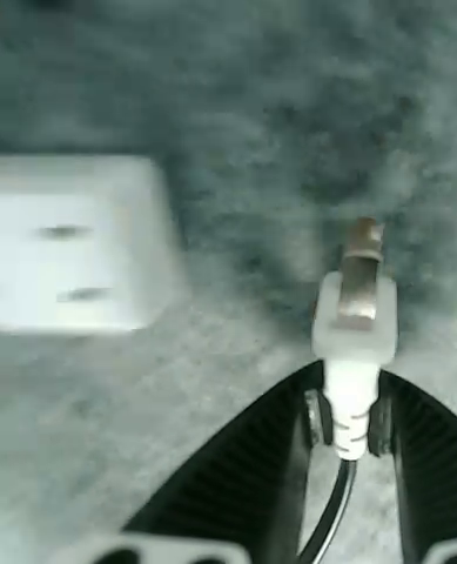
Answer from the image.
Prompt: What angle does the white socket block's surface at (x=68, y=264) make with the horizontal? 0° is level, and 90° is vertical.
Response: 4 deg

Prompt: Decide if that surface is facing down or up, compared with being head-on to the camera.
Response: down

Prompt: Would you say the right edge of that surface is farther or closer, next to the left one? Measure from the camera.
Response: closer

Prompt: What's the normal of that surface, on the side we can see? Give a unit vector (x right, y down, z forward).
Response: x=-0.21, y=0.48, z=-0.85

